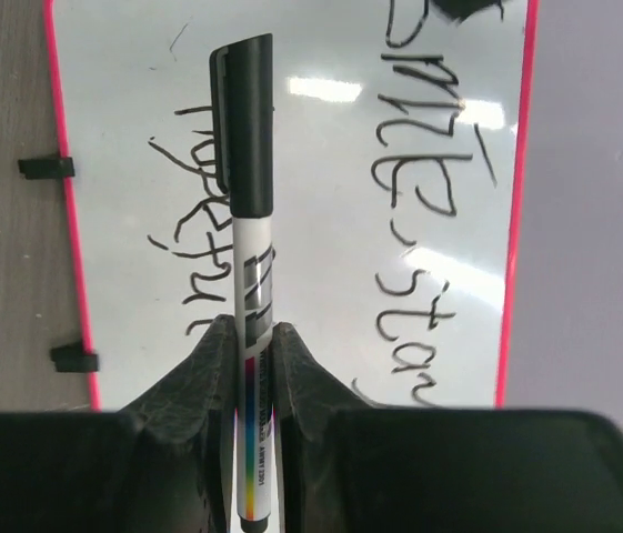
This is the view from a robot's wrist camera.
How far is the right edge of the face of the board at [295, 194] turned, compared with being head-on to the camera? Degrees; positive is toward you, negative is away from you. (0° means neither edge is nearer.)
2
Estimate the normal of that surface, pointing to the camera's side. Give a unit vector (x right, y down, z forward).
x=0.00, y=0.23, z=-0.97
